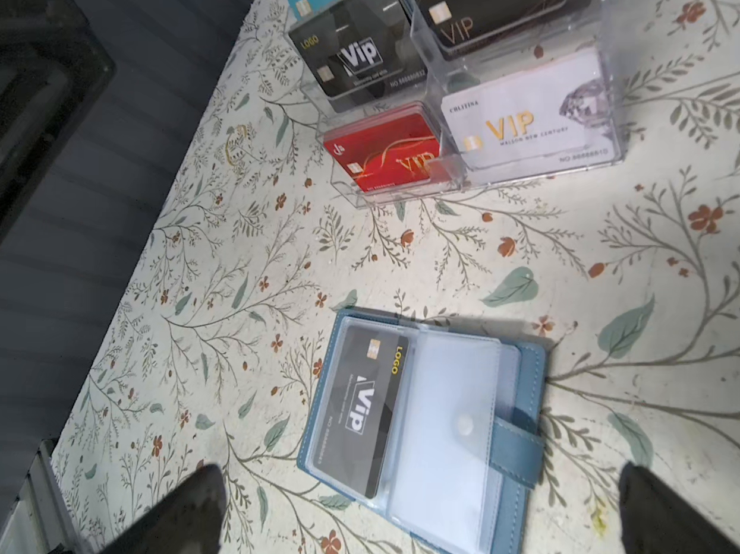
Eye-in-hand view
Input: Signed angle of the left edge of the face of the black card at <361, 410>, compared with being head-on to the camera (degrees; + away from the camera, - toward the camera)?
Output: 44
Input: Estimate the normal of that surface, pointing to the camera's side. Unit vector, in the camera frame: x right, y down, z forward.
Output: (-0.67, -0.28, -0.68)
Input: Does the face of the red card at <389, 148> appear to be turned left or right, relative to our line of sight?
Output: left
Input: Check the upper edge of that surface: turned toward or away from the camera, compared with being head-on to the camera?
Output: toward
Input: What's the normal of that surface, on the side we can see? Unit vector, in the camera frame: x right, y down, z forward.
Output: (-0.41, 0.80, -0.42)
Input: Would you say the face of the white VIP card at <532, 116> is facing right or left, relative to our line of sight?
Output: left
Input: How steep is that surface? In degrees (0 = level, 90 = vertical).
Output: 57 degrees
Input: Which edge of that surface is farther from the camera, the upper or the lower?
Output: lower
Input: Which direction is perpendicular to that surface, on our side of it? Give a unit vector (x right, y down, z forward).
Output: (-0.48, 0.64, -0.60)
